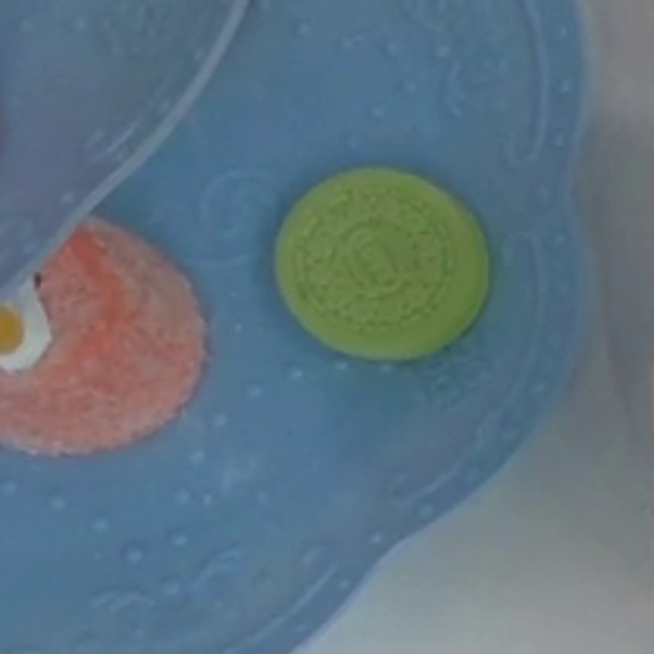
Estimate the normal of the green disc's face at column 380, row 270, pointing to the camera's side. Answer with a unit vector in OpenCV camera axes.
(-0.31, -0.31, -0.90)
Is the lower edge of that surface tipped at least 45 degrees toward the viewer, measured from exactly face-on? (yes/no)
No.
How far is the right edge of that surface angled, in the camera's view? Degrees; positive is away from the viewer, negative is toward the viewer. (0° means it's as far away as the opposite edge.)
-17
